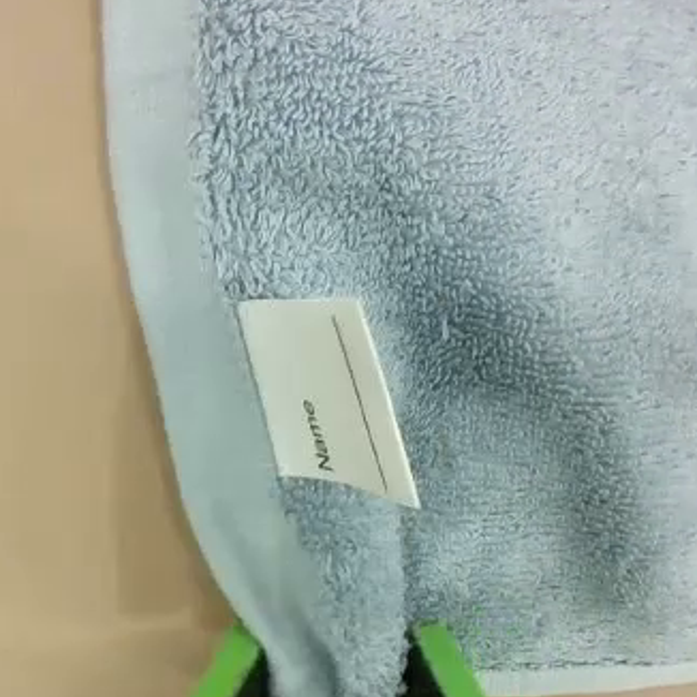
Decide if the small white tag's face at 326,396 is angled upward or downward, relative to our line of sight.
Down
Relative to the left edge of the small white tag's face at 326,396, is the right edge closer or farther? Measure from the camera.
Closer
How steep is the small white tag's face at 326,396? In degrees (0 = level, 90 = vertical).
30 degrees
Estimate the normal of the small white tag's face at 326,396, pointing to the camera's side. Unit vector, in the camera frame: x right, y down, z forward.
[-0.43, 0.24, -0.87]
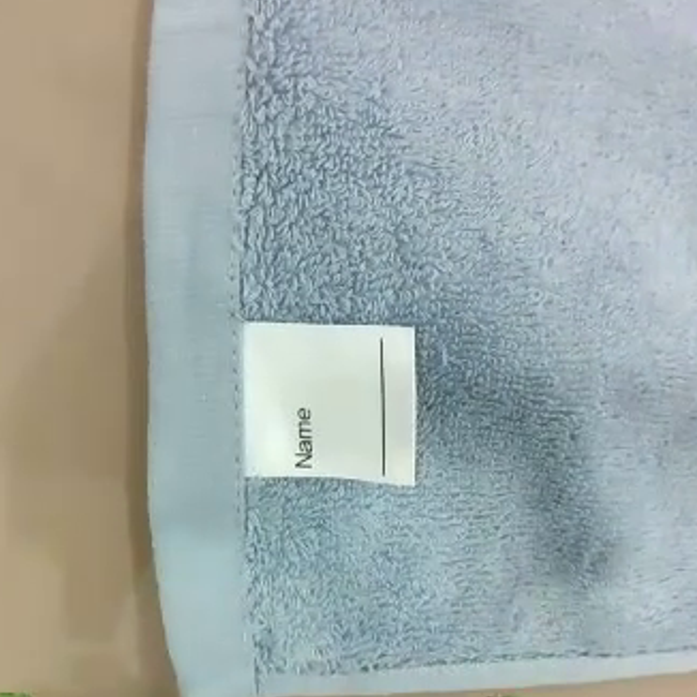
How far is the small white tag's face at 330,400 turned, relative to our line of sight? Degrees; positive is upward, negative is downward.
-10
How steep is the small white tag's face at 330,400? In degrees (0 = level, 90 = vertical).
0 degrees
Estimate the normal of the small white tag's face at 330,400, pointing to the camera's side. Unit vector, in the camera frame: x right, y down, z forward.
[0.19, 0.10, -0.98]
